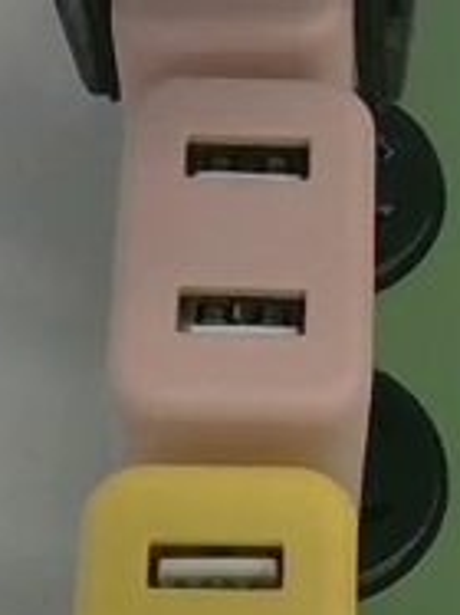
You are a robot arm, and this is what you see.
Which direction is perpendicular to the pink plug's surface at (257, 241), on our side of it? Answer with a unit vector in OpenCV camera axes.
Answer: (0.01, -0.58, -0.81)
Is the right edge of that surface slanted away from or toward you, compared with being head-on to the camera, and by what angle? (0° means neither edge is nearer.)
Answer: 2° away
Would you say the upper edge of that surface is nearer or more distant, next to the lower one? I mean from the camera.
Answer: More distant
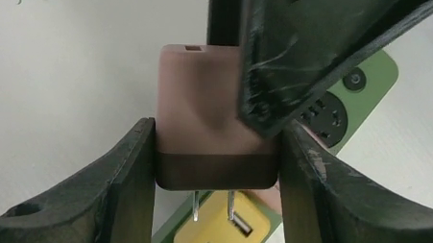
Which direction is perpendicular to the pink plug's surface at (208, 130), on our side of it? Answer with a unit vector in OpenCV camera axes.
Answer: (0.08, 0.28, -0.96)
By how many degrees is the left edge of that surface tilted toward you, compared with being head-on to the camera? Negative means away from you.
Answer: 4
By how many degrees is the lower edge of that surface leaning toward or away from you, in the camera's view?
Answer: 18° away
